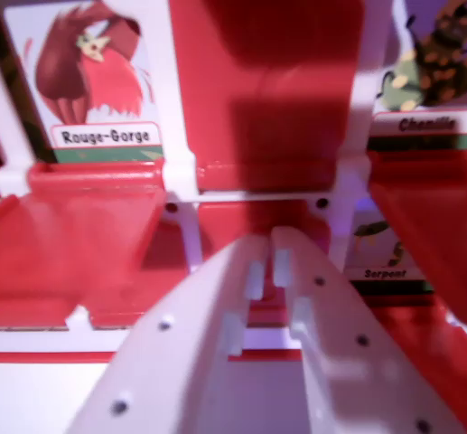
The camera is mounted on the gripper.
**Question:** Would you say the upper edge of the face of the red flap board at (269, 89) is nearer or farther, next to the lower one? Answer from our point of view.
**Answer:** nearer

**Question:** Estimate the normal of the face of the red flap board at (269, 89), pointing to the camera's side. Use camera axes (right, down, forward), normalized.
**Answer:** (-0.05, 0.56, -0.83)

